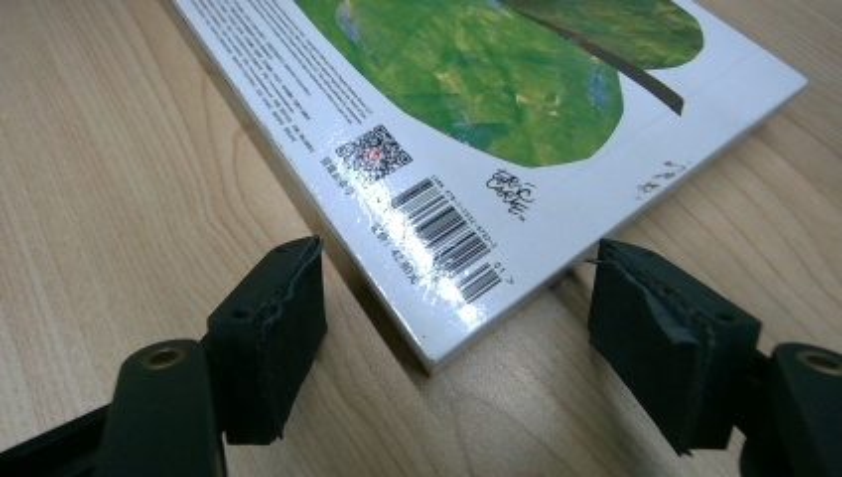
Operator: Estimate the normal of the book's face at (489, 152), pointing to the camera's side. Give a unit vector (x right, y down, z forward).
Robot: (-0.04, -0.40, -0.91)
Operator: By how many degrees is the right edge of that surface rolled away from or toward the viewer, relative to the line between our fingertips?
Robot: Toward by 3 degrees
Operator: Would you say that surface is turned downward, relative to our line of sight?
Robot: No
